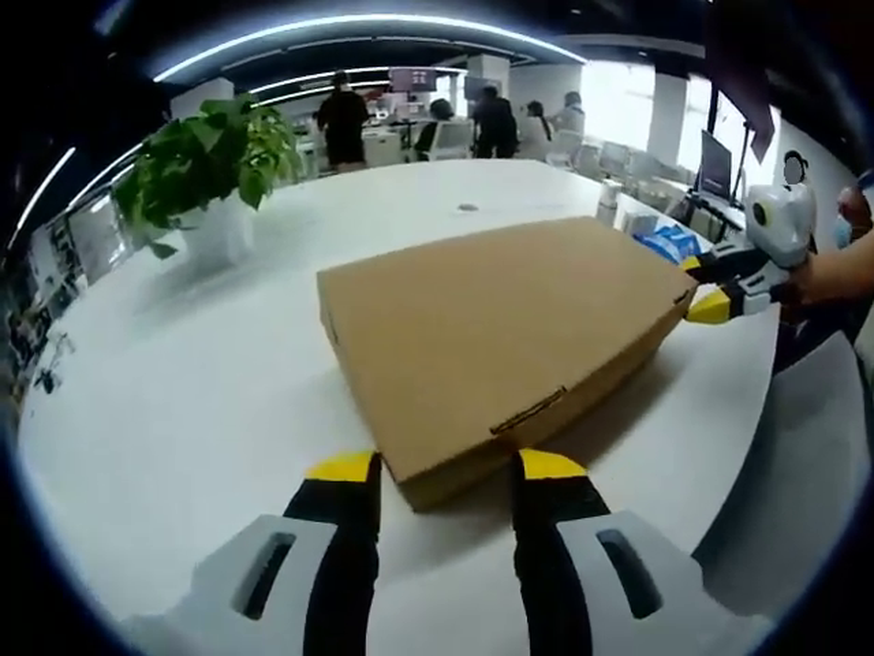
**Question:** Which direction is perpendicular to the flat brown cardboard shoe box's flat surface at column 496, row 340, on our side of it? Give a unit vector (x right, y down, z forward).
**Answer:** x=0.00, y=-0.72, z=-0.69

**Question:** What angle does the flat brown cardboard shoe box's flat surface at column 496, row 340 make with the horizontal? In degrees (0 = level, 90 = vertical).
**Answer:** 1°

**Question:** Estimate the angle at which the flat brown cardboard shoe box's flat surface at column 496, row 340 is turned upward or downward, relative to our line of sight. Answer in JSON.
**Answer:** {"direction": "up", "degrees": 44}

